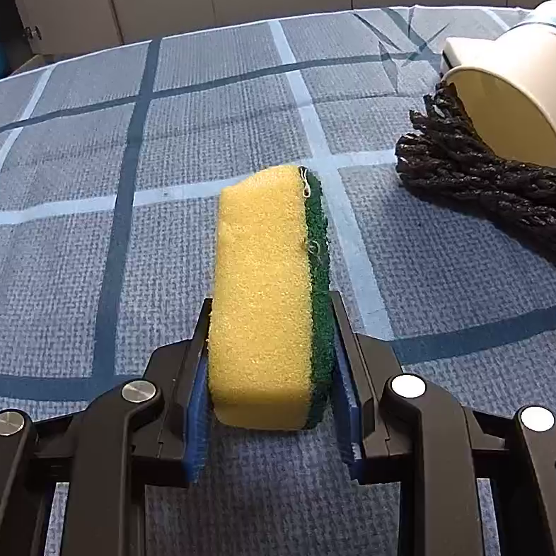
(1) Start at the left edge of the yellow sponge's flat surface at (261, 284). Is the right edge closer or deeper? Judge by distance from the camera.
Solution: Closer
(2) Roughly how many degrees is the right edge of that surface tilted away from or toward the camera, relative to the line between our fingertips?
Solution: Toward by 8 degrees
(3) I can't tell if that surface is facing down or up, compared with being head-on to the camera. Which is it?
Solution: Up
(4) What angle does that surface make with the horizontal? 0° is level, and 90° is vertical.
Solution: 6 degrees
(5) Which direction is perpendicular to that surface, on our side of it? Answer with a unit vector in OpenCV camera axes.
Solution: (-0.10, -0.50, -0.86)
